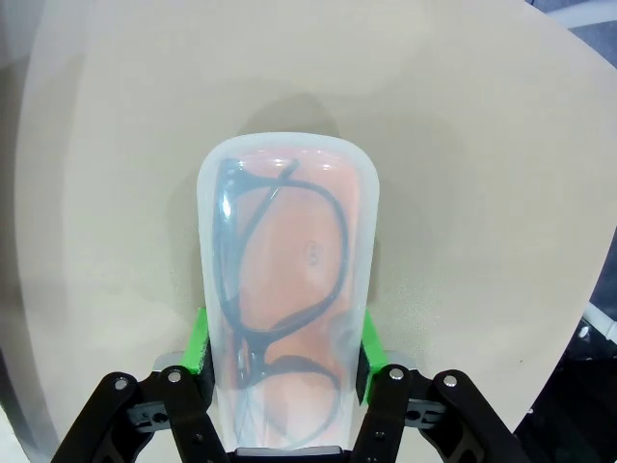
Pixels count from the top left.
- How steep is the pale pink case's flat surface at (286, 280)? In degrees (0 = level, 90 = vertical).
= 4°
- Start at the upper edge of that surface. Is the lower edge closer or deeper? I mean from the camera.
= deeper
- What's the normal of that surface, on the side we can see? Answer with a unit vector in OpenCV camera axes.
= (0.04, 0.23, -0.97)
